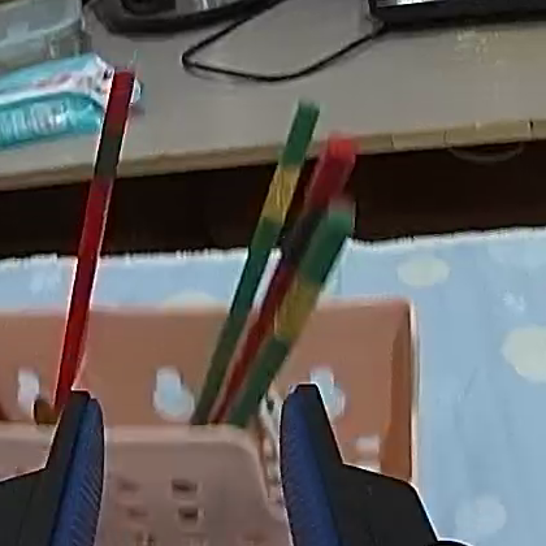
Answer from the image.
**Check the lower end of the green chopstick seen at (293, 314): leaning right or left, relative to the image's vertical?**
Left

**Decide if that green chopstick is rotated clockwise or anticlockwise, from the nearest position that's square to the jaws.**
Clockwise

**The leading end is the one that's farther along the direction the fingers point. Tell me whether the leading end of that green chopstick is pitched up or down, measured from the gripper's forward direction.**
Down

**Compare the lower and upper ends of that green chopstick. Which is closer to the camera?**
The upper end

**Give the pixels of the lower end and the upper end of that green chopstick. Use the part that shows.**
(235, 427) and (348, 200)

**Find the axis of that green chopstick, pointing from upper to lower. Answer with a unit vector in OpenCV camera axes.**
[-0.35, 0.76, 0.54]

